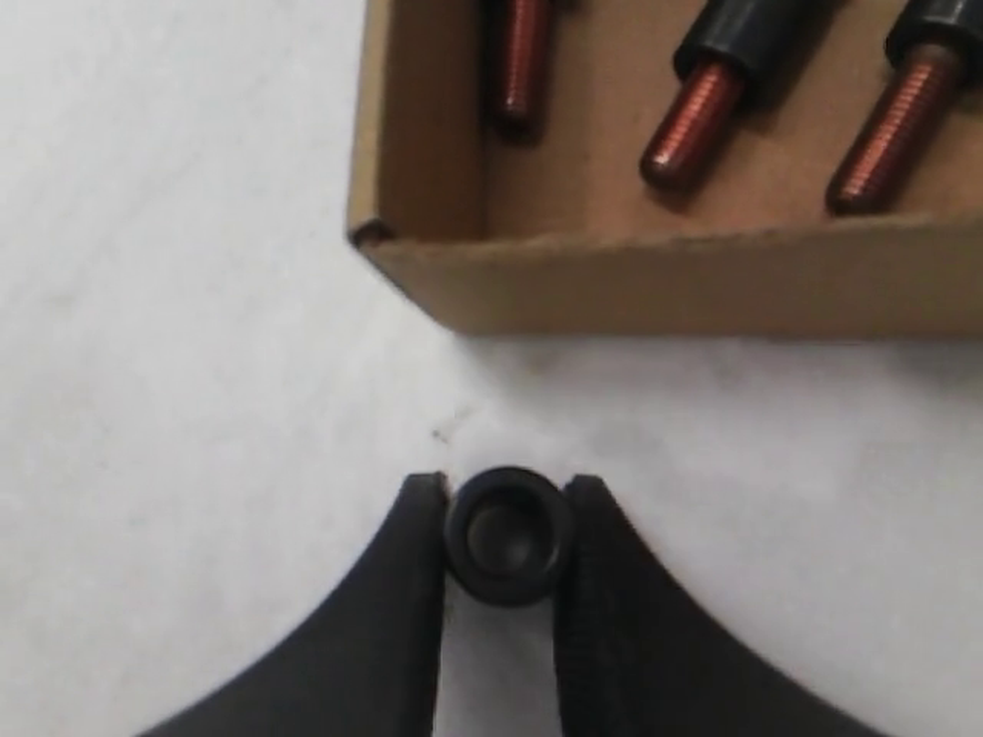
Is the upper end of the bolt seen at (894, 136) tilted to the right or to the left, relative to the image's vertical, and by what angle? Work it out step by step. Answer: Ends: upper (948, 46); lower (844, 218)
Result: 31 deg right
